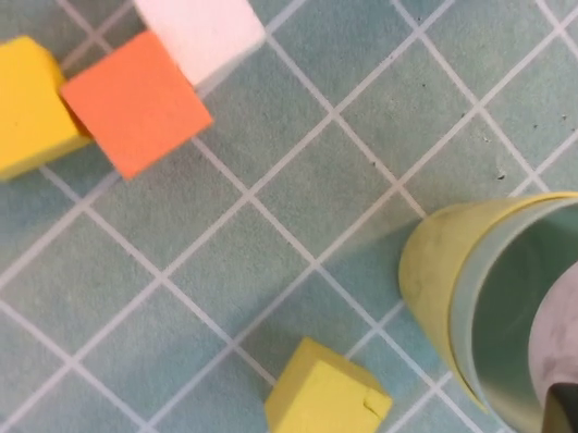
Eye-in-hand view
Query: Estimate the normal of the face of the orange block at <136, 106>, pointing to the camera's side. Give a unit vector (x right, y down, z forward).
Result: [0.12, 0.07, -0.99]
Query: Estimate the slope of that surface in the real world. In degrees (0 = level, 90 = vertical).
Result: 0°
